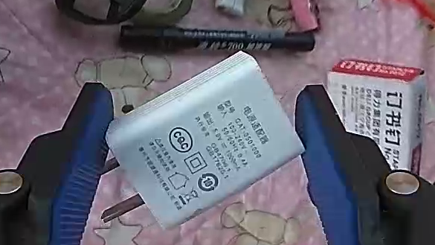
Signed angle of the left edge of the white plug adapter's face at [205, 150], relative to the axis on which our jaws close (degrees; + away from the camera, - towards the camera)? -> -6
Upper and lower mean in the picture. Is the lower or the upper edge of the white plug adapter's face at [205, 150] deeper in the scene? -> lower
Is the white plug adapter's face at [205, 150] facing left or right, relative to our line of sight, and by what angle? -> right by 8°
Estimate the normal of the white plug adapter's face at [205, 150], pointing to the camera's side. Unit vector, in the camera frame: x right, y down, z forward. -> x=0.16, y=0.22, z=-0.96
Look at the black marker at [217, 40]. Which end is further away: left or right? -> right
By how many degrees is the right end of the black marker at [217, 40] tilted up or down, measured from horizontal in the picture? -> down by 1°
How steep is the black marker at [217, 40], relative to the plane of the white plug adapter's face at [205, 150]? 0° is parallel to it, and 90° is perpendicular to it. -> 12°
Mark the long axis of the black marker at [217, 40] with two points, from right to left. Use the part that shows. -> [314, 41] and [119, 37]
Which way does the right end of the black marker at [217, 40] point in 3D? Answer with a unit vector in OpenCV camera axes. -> x=0.93, y=-0.04, z=0.36
